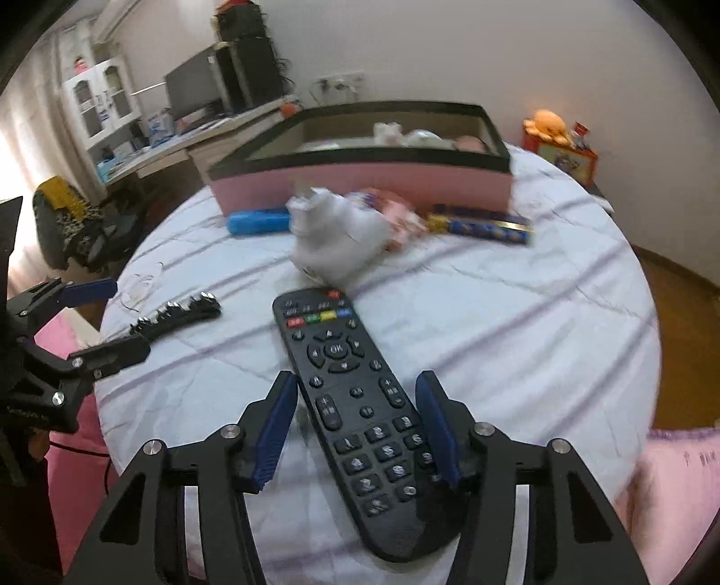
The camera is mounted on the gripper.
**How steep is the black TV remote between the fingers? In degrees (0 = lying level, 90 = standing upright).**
3°

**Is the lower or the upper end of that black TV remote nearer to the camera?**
lower

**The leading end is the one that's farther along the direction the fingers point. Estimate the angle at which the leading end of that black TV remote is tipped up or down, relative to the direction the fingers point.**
up by 29°

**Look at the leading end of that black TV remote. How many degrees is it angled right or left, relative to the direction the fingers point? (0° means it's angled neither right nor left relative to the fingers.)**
left by 23°

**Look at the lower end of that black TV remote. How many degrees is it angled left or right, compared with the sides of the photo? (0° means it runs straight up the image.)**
right by 24°

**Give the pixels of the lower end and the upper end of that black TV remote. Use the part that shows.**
(x=425, y=554) and (x=306, y=284)

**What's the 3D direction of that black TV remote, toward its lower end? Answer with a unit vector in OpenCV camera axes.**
[0.37, 0.61, -0.71]

